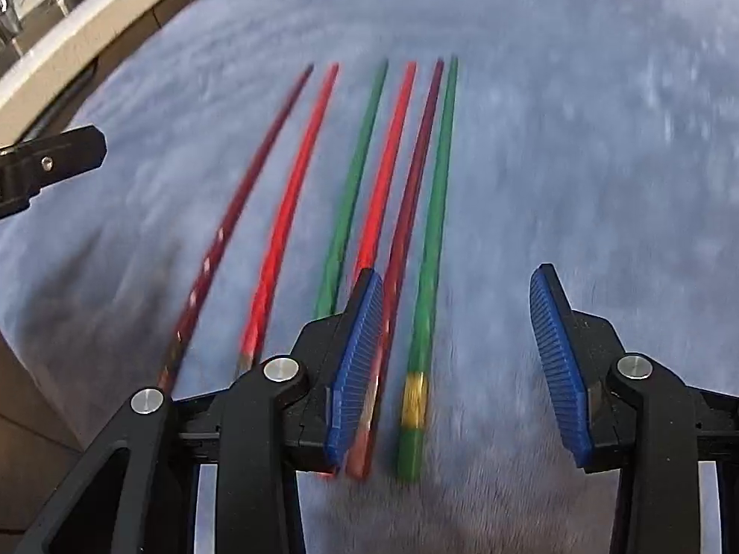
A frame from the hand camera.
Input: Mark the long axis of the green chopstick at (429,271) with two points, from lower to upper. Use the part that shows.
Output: (407,482) and (454,57)
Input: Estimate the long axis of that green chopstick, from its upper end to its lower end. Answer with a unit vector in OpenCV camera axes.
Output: [-0.17, 0.87, -0.46]
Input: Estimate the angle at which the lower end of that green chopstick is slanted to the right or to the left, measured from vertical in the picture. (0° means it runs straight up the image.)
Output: Left by 6°.
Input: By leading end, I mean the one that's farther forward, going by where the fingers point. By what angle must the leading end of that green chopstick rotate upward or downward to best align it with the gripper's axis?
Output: Turn it down by 33°.
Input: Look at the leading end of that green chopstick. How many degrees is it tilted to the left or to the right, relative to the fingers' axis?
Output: Right by 4°.
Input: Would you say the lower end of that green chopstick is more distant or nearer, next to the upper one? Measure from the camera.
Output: Nearer.
